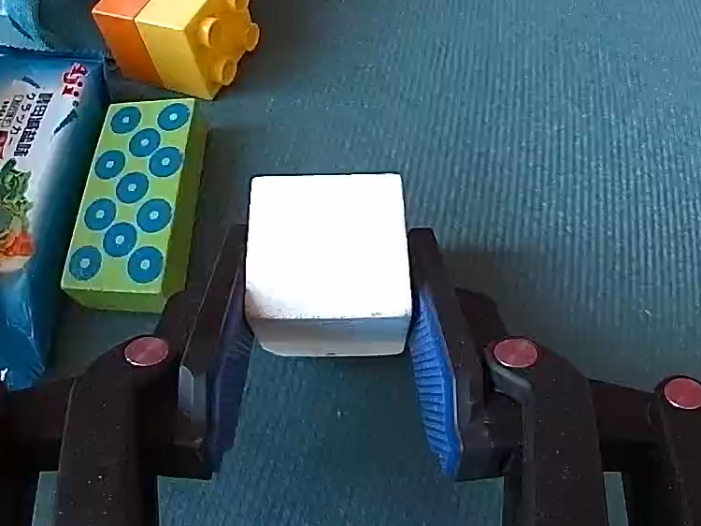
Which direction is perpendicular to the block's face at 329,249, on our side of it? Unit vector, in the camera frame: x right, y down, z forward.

x=-0.06, y=-0.39, z=-0.92

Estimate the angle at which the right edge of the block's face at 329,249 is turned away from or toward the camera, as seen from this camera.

6° toward

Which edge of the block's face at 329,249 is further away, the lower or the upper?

Upper

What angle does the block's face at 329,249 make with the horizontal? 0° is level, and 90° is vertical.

2°

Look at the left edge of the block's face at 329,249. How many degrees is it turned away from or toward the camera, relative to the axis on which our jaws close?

6° away

